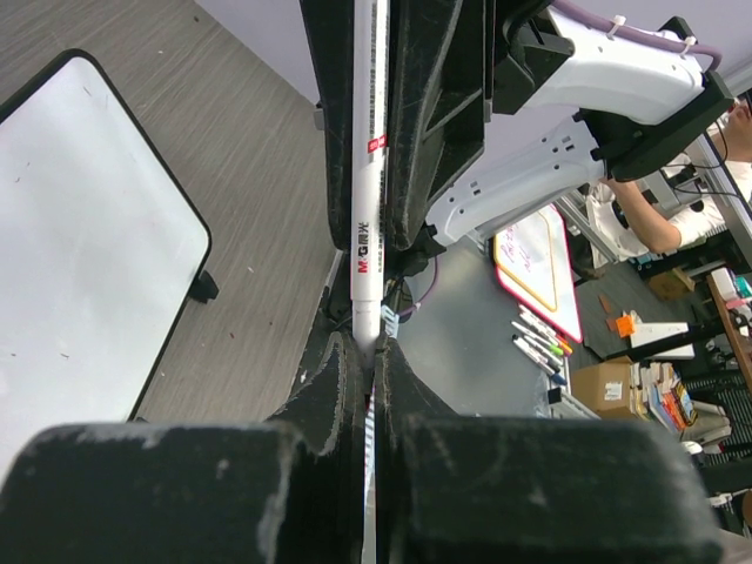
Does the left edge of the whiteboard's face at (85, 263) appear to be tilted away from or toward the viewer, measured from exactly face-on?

Toward

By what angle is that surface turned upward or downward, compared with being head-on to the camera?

3 degrees up

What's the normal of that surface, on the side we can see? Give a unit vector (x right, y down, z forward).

x=0.97, y=-0.02, z=-0.24

